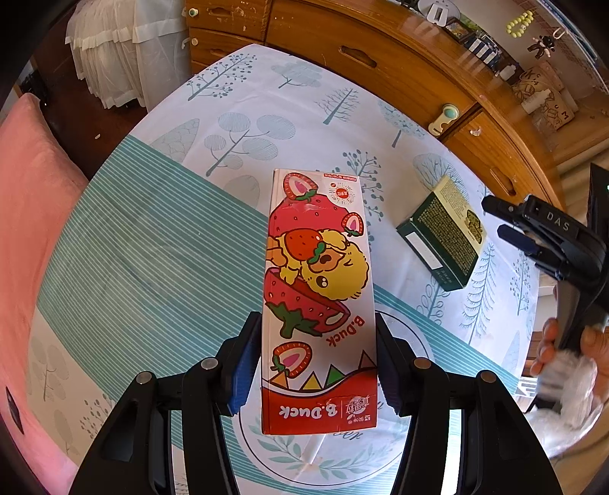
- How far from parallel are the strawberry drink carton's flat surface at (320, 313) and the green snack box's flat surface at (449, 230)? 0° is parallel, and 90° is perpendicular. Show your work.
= Normal (right, down, forward): (0.11, -0.41, -0.91)
Other normal: (0.14, -0.24, -0.96)
Result: 11 degrees.
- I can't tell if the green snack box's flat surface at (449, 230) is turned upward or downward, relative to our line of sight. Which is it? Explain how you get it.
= Normal (right, down, forward): (0.14, -0.24, -0.96)
Result: Up.
